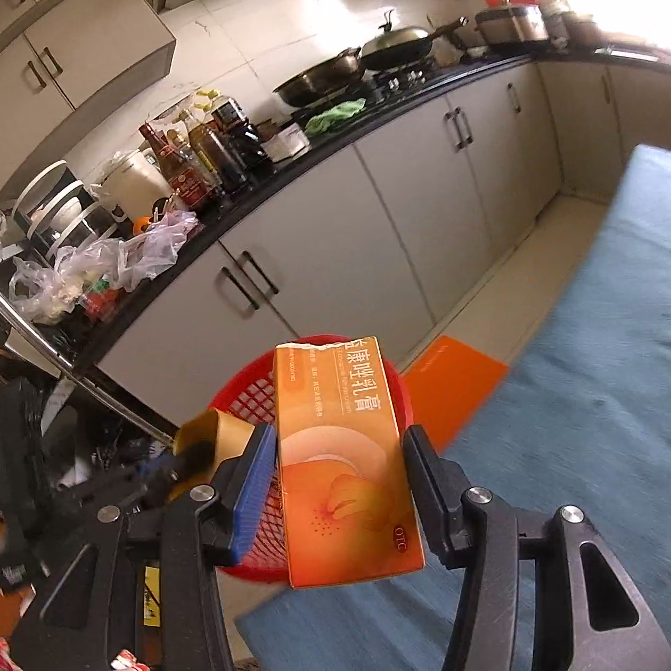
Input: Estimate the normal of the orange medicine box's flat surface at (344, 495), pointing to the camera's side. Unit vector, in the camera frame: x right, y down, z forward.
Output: (-0.08, -0.58, -0.81)
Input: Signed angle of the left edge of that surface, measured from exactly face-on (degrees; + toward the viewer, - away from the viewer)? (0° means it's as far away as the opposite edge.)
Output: -3
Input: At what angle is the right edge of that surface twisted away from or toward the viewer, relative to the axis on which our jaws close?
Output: 5° toward the viewer
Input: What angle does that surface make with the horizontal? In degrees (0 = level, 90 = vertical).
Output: 24°
